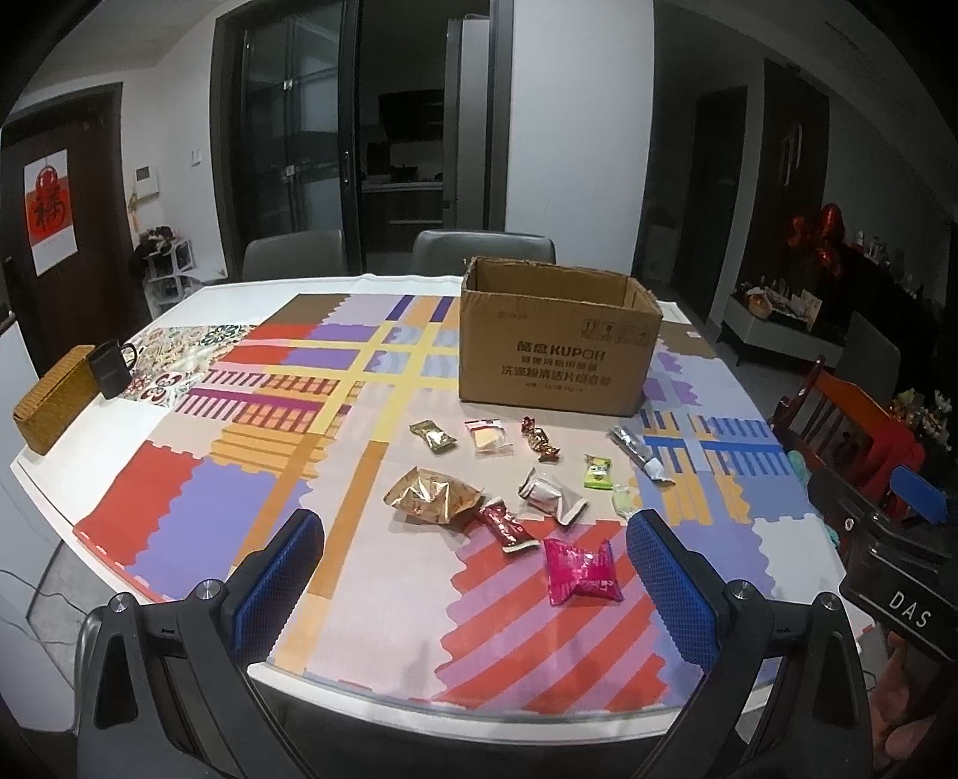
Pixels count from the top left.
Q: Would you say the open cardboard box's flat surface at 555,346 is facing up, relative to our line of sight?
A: No.
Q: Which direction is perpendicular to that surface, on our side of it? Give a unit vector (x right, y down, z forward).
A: x=-0.11, y=0.59, z=-0.80
